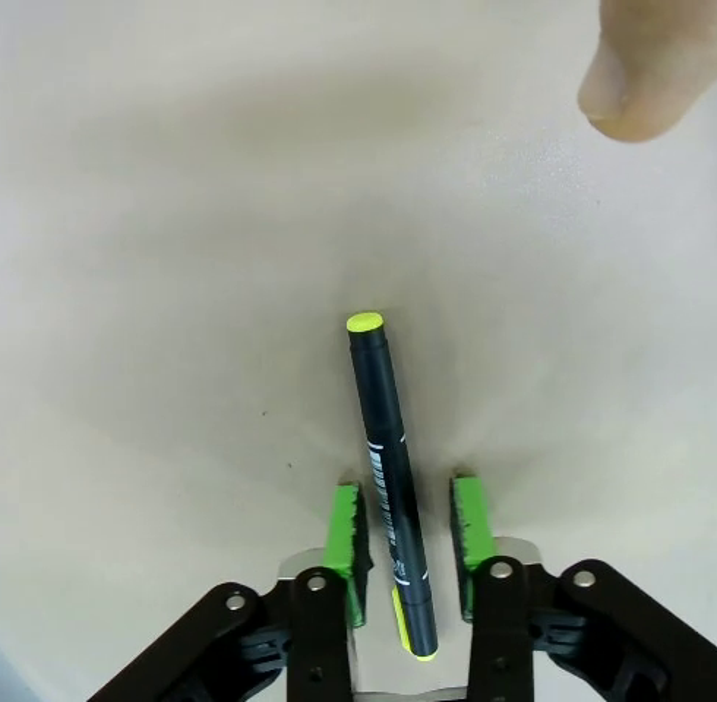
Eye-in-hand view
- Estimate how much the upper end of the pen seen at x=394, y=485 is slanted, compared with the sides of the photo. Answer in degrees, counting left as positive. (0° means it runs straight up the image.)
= 9
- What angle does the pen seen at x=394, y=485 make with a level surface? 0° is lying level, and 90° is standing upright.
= 0 degrees
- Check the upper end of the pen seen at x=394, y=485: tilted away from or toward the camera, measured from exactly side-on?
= toward
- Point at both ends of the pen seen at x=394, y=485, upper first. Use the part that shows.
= x=365, y=312 and x=423, y=660
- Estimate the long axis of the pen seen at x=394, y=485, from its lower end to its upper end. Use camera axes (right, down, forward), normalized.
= x=-0.16, y=-0.92, z=-0.34
